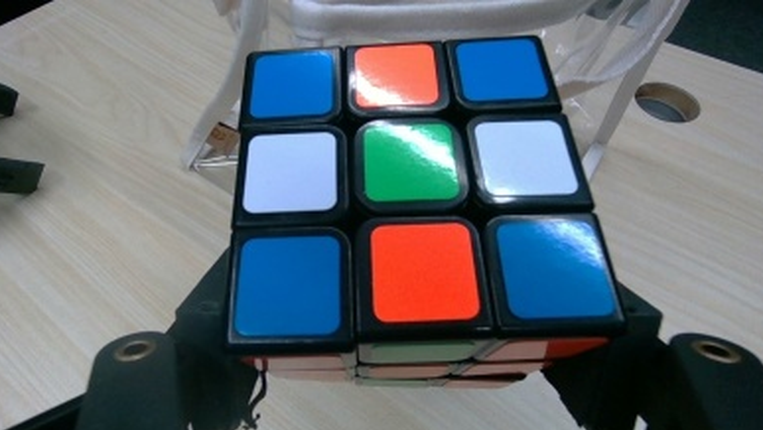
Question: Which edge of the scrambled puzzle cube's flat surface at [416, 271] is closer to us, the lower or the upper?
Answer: Lower

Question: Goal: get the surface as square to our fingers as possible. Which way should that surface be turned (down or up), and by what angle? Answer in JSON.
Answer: {"turn": "down", "degrees": 42}

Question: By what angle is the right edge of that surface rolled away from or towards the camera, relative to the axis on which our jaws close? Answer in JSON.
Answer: {"direction": "towards", "degrees": 2}

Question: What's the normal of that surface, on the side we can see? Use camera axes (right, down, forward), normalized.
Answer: x=0.01, y=-0.46, z=-0.89

